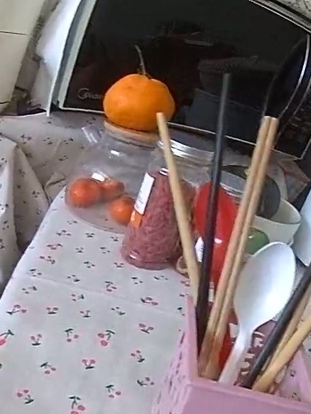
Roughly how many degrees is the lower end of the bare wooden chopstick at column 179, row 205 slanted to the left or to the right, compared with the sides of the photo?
12 degrees right
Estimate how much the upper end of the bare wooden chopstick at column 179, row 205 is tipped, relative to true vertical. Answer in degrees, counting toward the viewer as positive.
-24
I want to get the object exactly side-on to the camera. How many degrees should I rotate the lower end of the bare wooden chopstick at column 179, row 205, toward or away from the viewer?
turn it 4 degrees away from the viewer
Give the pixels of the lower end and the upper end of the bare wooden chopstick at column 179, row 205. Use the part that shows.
column 198, row 300 and column 160, row 112
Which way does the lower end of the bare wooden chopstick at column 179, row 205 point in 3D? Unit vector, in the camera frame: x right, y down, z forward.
(0.21, 0.98, -0.08)
